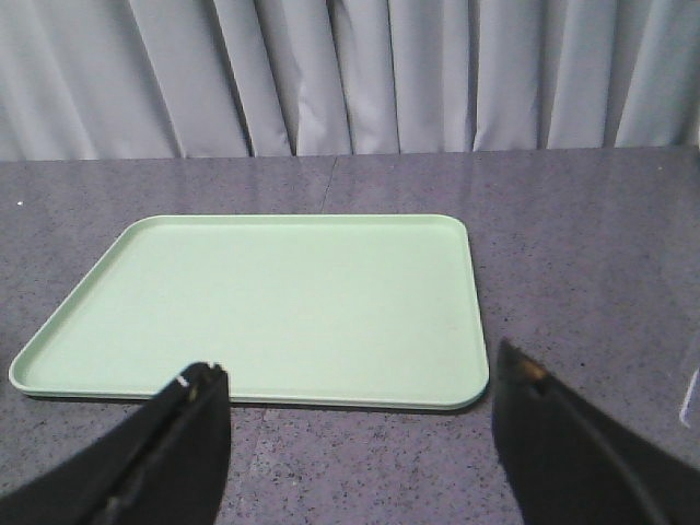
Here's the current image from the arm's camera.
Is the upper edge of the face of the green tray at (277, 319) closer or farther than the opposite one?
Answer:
Farther
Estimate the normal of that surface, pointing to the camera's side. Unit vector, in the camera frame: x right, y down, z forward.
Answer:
x=-0.07, y=-0.82, z=-0.57
